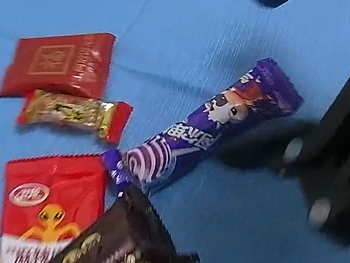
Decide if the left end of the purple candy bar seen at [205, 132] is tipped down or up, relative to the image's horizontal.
down

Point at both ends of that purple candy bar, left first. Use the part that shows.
[121, 190] and [287, 74]

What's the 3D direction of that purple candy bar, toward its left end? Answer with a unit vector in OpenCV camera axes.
(-0.82, 0.57, -0.07)

